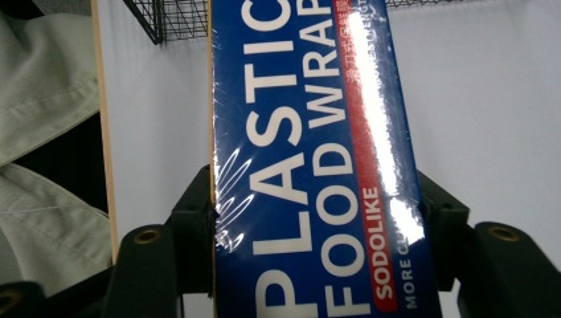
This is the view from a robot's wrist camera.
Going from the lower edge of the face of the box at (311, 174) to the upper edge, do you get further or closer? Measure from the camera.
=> further
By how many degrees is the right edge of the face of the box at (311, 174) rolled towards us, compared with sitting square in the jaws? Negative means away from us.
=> 1
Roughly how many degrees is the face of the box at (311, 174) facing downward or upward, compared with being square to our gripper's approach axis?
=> 33° upward
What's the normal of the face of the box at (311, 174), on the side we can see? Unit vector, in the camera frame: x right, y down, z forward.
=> x=-0.01, y=-0.26, z=-0.97
